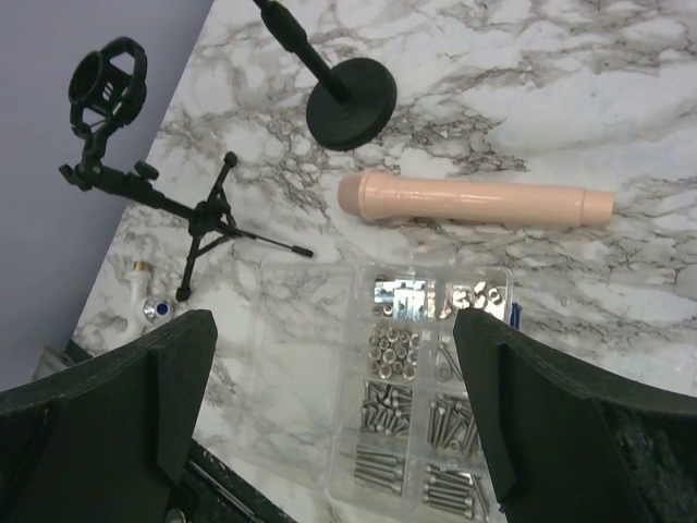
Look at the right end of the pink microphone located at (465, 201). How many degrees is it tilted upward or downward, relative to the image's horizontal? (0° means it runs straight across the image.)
down by 4°
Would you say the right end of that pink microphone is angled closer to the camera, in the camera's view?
yes
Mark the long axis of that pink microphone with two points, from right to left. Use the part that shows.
(612, 210) and (337, 193)
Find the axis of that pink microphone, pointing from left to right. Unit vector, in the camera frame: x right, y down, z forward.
[0.90, 0.12, -0.42]
